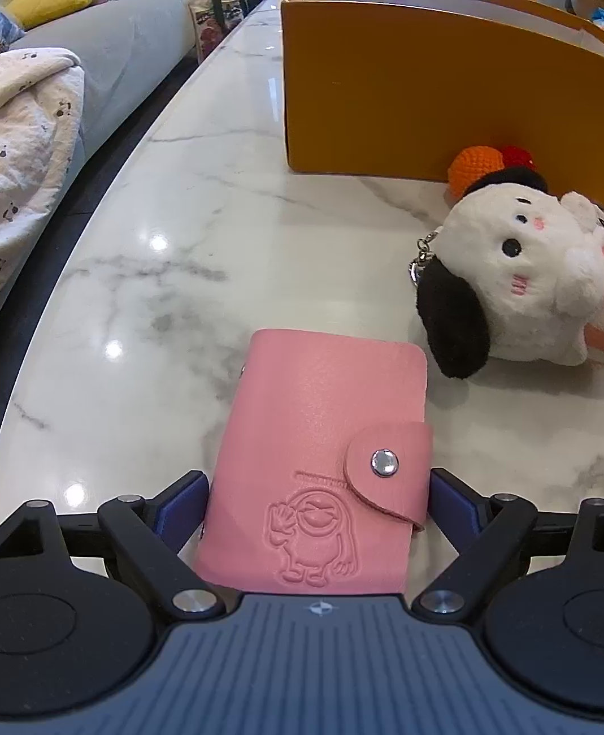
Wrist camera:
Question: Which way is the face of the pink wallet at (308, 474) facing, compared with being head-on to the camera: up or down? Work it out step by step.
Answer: Normal (right, down, forward): [-0.06, -0.49, -0.87]
Result: Up.

